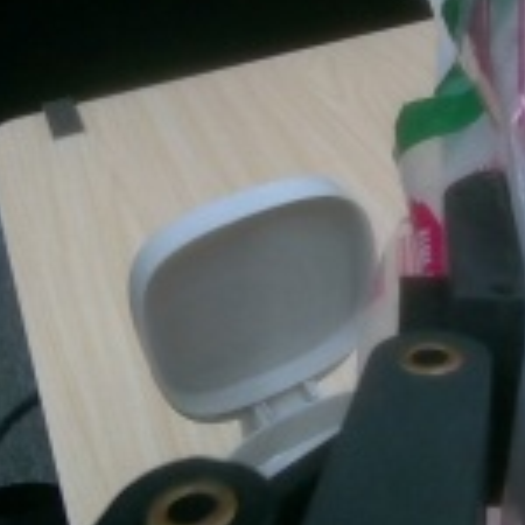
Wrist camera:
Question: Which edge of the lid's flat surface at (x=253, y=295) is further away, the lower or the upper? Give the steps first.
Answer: Normal (right, down, forward): [0.44, 0.60, -0.67]
Result: the lower edge

